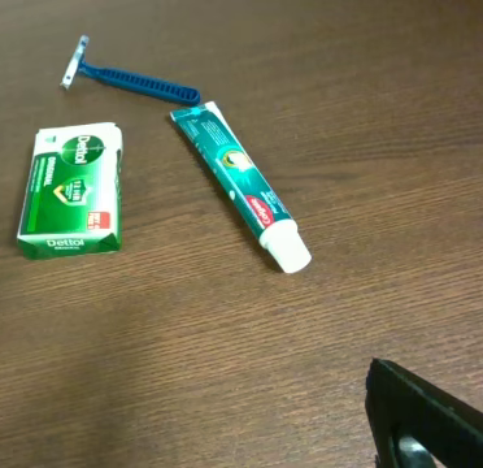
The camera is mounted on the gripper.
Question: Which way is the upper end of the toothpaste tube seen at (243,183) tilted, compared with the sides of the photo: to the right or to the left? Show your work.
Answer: Ends: upper (186,100); lower (301,268)
Result: Left

